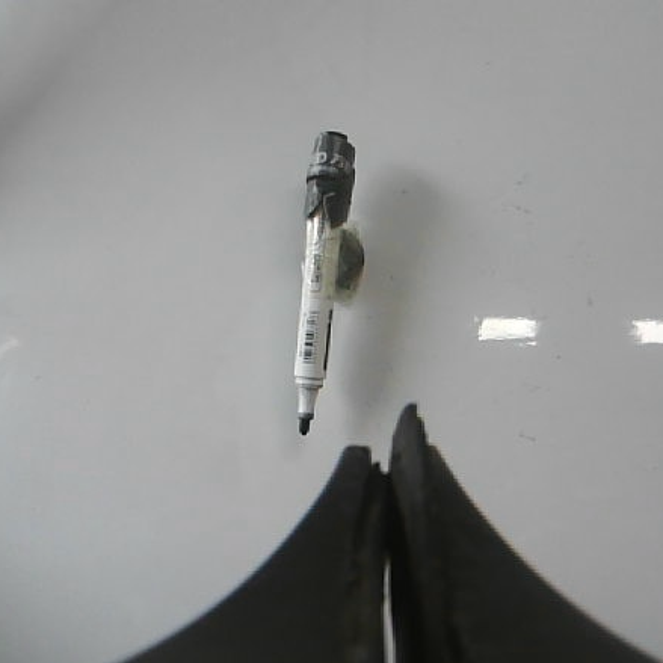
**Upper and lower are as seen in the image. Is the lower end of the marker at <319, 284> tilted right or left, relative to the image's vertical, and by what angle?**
Left by 6 deg

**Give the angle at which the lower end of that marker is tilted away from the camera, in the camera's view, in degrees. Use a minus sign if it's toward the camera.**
5

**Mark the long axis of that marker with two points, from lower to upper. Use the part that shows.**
<302, 434> and <335, 131>

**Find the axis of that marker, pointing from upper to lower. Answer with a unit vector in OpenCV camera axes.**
x=-0.11, y=0.98, z=0.15

